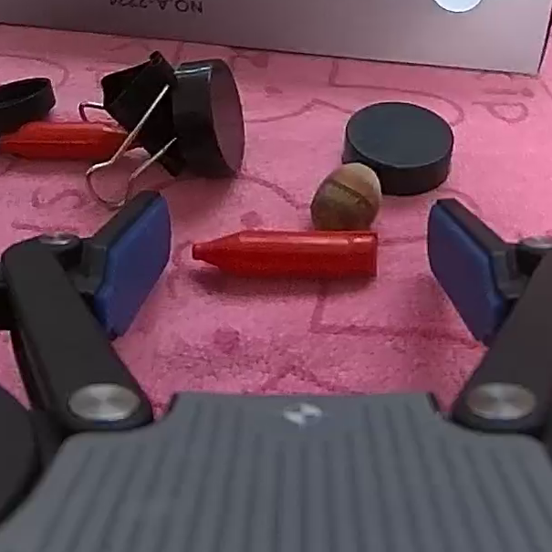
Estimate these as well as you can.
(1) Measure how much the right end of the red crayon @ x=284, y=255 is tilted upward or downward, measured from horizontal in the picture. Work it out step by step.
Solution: Ends: right x=377, y=254; left x=191, y=253
Result: 0°
